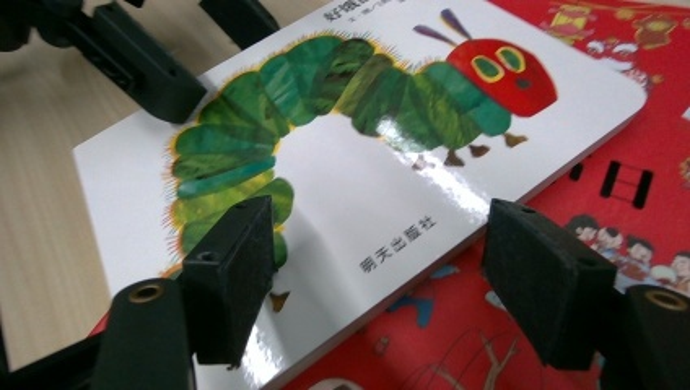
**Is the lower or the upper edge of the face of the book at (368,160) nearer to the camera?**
Lower

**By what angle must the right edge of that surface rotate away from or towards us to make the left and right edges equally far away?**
Turn it 8° away from us

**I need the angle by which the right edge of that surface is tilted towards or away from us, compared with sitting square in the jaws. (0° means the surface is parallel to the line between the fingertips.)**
10° towards

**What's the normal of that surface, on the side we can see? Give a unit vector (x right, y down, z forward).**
x=-0.17, y=-0.47, z=-0.87

